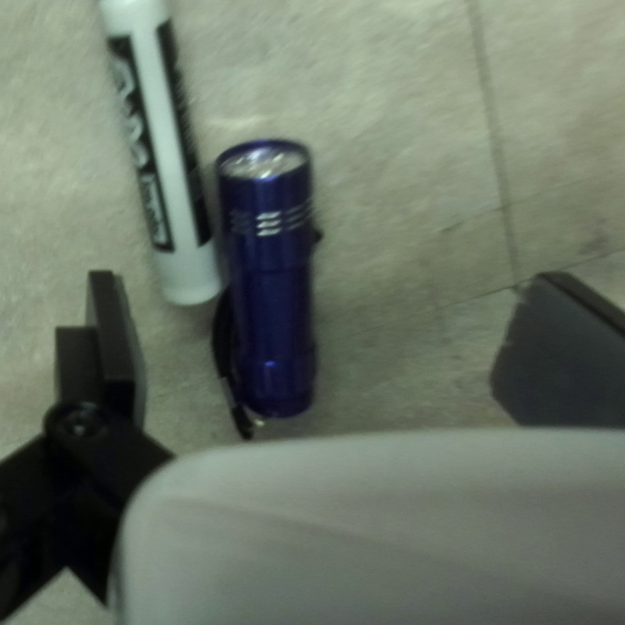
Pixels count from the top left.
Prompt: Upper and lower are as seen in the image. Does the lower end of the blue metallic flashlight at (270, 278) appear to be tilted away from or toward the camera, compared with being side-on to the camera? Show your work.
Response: Ends: lower (274, 417); upper (265, 140)
Axis, upper to lower (right, down, forward): x=-0.01, y=0.79, z=0.61
Result: Away.

